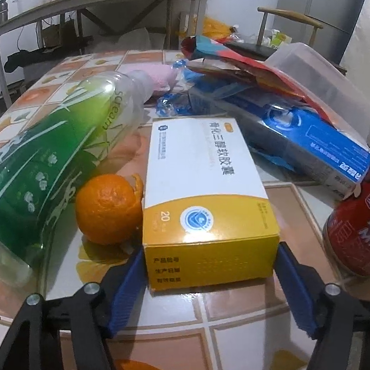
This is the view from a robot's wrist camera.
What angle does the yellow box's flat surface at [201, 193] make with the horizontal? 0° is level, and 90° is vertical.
4 deg

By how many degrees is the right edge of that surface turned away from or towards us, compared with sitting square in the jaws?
3 deg away from us

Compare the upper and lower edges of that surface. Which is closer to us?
the lower edge

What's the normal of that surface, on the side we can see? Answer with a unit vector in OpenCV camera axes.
x=-0.02, y=-0.67, z=-0.74

